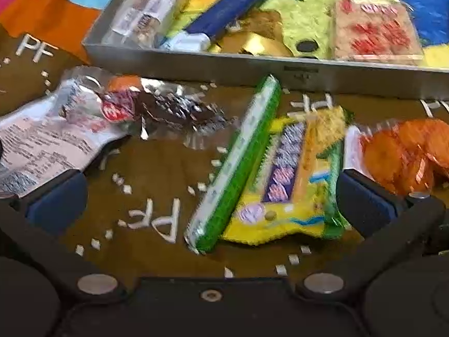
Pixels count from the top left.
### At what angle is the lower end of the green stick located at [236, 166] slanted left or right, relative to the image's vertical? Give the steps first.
Ends: lower [194, 252]; upper [277, 79]
Result: 26° left.

